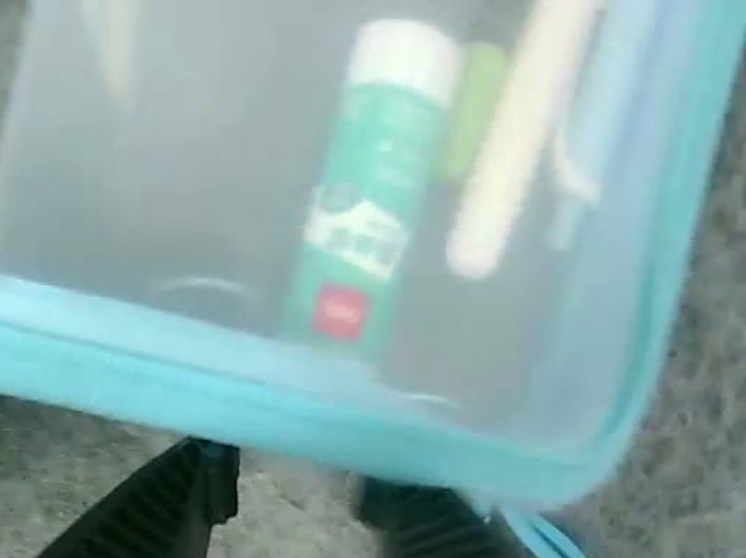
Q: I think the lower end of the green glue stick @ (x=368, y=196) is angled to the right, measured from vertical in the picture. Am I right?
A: No.
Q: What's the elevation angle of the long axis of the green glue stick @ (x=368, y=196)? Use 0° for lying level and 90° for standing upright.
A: 3 deg.
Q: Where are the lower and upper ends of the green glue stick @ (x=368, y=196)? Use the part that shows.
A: (x=322, y=349) and (x=421, y=22)
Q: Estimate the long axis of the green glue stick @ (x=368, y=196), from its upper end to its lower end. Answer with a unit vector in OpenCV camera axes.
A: x=-0.29, y=0.94, z=0.15
